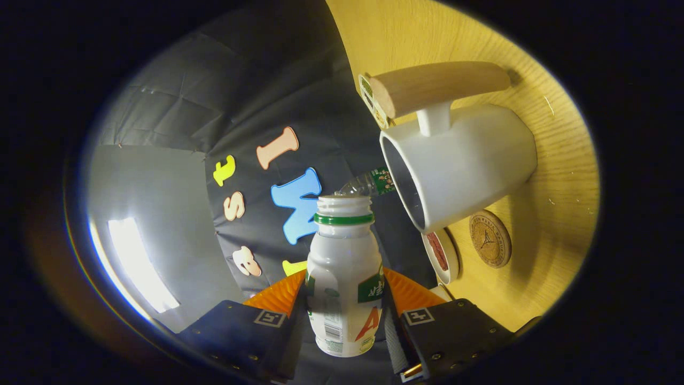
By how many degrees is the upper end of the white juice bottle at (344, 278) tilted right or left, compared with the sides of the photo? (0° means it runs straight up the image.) Right by 1 degree
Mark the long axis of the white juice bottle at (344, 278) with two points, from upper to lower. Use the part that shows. (345, 196) and (343, 356)
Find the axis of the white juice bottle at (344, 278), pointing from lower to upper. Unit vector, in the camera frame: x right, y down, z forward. x=0.02, y=-0.99, z=0.15
